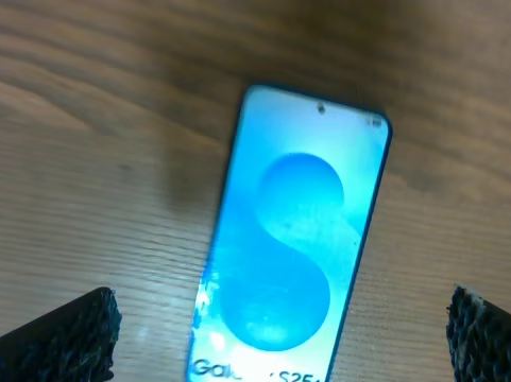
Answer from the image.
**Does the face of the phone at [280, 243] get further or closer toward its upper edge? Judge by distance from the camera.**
Closer.

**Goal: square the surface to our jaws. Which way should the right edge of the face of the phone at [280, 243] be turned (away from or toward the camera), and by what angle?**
Turn it 6 deg toward the camera.

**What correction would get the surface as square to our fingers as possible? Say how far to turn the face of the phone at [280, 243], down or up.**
Turn it 20 deg down.

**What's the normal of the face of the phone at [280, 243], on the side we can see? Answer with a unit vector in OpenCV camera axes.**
(0.01, 0.11, -0.99)

